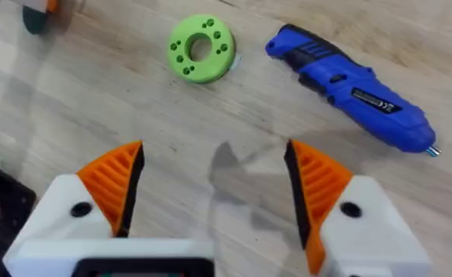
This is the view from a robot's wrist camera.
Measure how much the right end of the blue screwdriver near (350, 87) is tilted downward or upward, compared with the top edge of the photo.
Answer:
Down by 37°.
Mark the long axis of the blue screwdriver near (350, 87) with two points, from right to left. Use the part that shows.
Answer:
(438, 154) and (276, 31)
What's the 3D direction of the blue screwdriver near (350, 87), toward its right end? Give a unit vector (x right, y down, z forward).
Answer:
[0.72, 0.67, -0.19]
